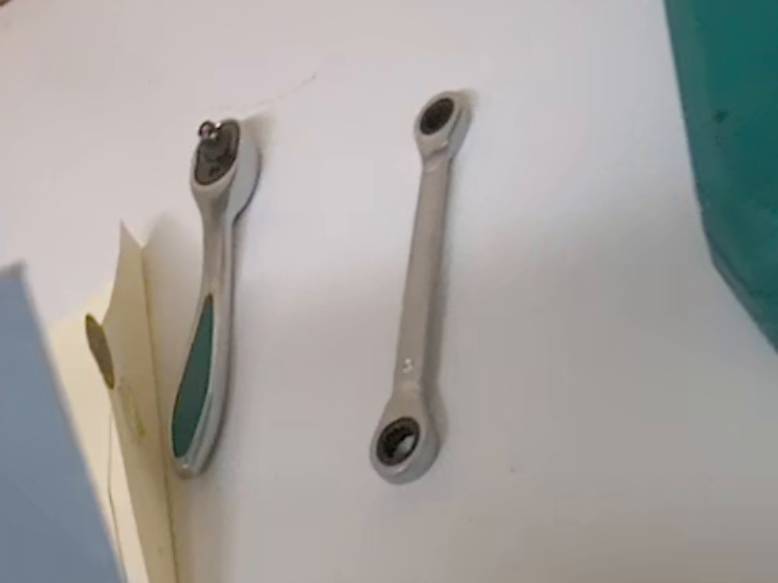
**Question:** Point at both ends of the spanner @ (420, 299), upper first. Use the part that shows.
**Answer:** (443, 91) and (400, 484)

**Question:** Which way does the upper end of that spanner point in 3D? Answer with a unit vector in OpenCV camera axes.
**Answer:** (0.08, -0.78, 0.62)

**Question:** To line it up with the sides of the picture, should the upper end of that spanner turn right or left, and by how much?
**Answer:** Turn it left by 6°.

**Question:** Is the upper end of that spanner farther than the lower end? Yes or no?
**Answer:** Yes.

